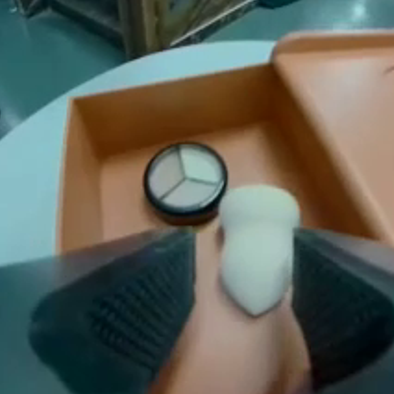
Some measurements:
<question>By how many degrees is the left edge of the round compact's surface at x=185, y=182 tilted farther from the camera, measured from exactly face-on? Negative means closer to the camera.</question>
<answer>9</answer>
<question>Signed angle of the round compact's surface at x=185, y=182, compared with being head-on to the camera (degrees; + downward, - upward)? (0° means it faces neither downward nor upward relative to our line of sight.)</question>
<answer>-31</answer>
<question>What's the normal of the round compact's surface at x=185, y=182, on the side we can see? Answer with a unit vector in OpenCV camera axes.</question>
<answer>(-0.10, -0.47, -0.88)</answer>
